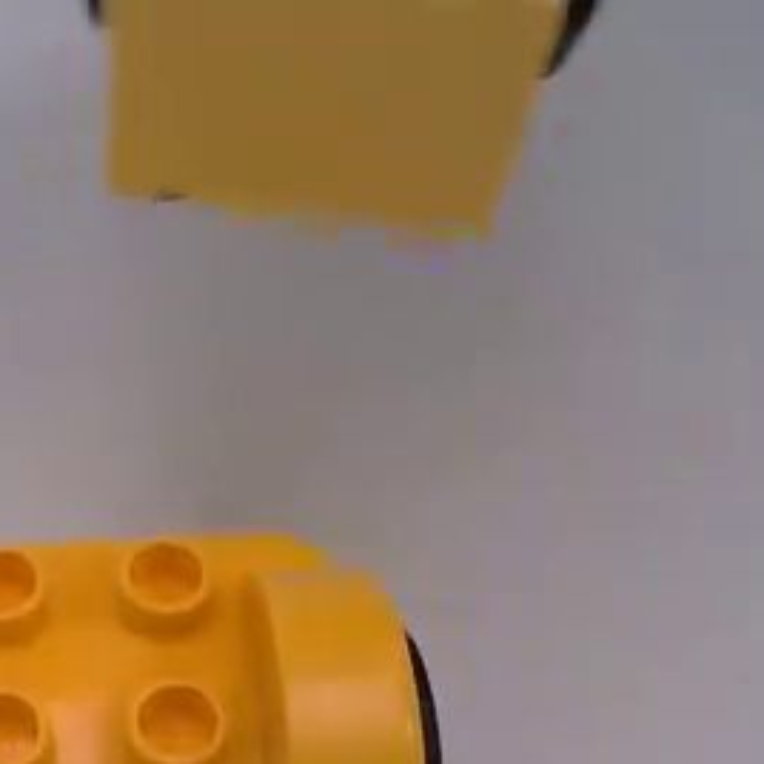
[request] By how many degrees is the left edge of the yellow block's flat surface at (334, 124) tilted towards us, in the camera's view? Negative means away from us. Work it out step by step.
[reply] Normal (right, down, forward): [-0.02, 0.50, -0.86]
Result: -3
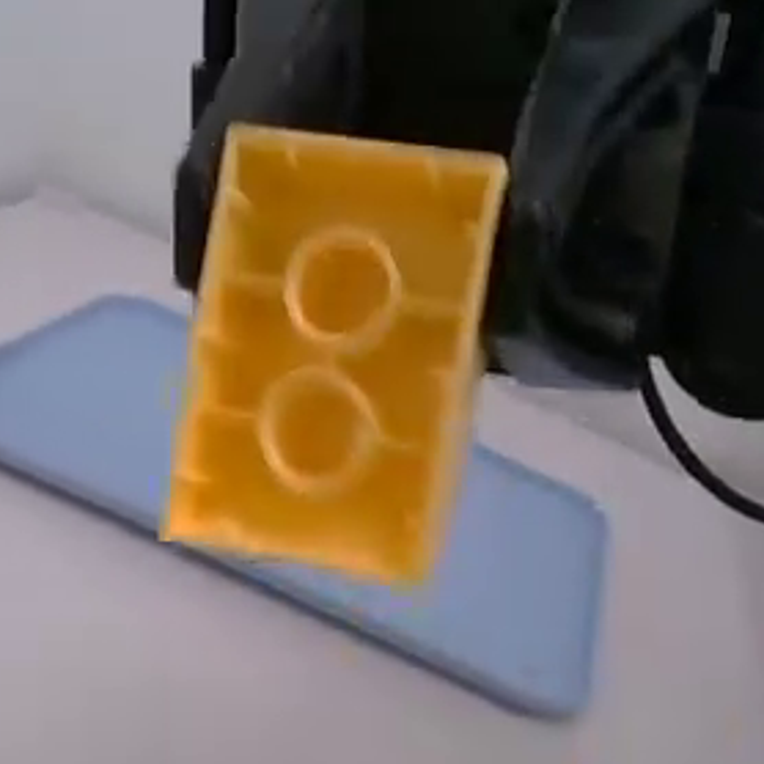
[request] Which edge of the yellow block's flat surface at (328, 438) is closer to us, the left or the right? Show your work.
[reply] Normal (right, down, forward): [-0.18, -0.04, -0.98]
Result: The right edge
